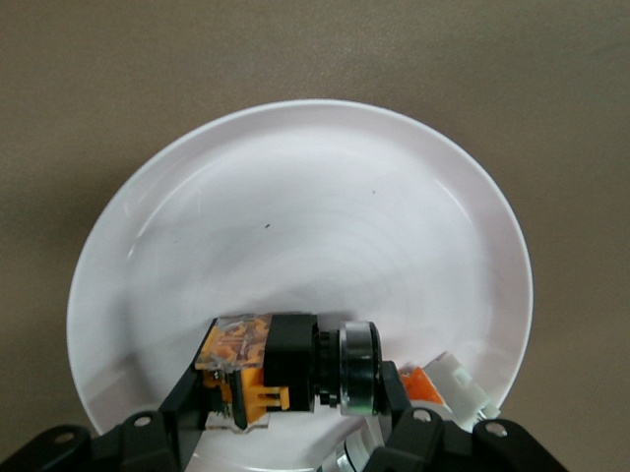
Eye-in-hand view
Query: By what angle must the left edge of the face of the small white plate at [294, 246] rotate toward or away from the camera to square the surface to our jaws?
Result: turn it away from the camera by 8 deg
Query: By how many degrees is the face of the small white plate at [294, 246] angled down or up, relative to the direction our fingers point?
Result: down by 9 deg
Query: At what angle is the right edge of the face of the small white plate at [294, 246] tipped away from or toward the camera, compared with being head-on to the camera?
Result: away by 5 deg
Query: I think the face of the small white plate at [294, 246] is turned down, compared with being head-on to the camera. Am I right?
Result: yes
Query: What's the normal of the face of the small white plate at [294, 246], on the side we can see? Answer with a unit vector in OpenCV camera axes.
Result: (0.14, 0.27, -0.95)
